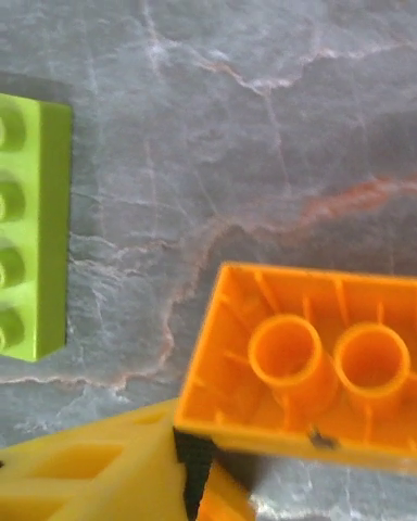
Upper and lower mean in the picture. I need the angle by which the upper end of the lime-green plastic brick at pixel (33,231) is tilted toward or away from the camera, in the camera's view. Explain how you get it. Ends: upper (33,98); lower (33,361)
Axis, lower to upper (right, down, forward): x=0.09, y=-0.96, z=-0.27
Result: toward the camera by 14°
